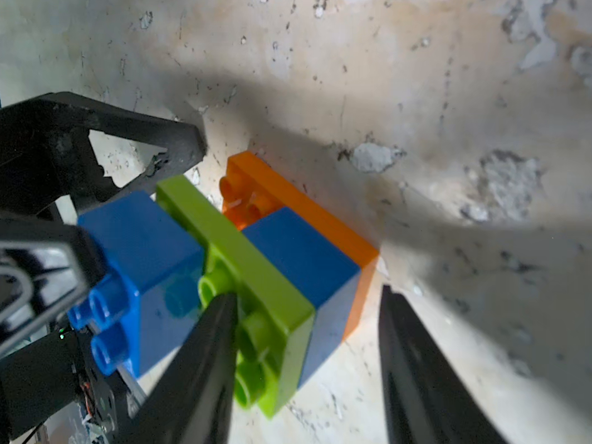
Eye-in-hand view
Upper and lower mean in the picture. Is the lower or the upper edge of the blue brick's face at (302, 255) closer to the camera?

The lower edge

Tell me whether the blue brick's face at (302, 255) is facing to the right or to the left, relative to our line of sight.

To the right

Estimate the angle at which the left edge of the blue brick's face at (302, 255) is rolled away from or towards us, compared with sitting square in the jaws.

Towards us by 10°

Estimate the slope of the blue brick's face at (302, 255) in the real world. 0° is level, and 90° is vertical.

87°

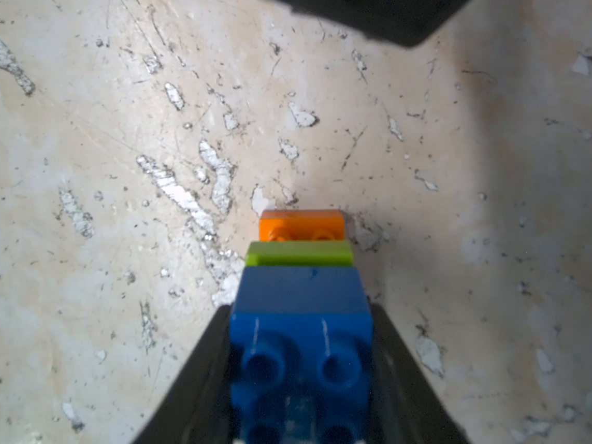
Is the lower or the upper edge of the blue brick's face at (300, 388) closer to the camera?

The upper edge

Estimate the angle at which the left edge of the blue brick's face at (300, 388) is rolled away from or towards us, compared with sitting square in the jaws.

Towards us by 3°

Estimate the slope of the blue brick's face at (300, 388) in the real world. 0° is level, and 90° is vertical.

10°

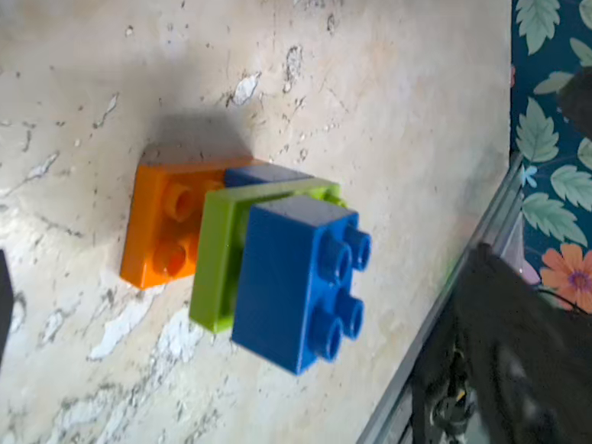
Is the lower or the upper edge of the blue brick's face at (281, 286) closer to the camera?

The upper edge

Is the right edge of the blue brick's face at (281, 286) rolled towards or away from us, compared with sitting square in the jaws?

Towards us

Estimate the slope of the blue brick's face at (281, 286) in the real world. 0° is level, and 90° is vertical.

81°

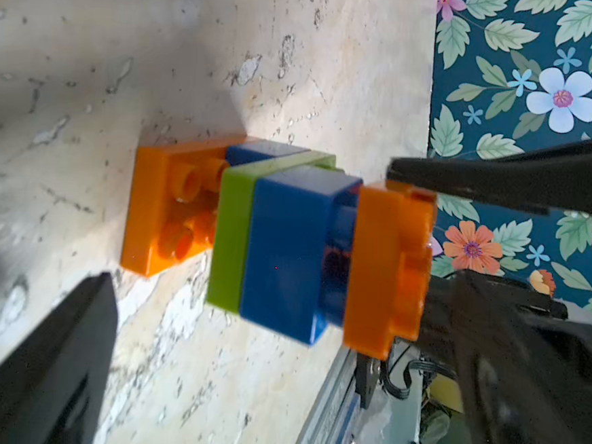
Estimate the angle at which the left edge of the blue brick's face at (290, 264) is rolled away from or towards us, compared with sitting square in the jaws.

Away from us by 21°

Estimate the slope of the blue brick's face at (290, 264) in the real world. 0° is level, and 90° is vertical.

86°

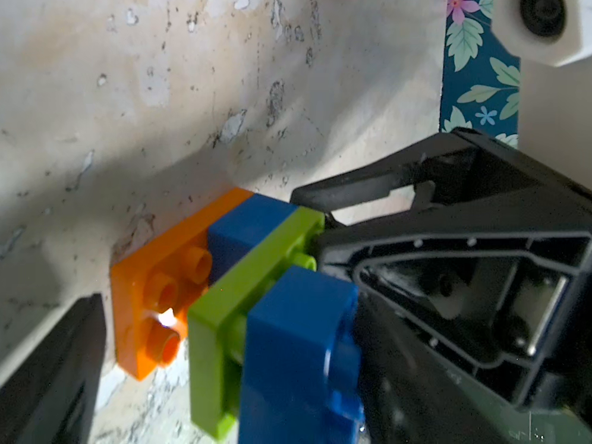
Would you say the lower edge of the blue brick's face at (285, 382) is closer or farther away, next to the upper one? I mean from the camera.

Farther away

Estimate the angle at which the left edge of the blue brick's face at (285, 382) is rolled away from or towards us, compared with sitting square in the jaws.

Away from us by 25°

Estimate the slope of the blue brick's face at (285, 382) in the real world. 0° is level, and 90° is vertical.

79°

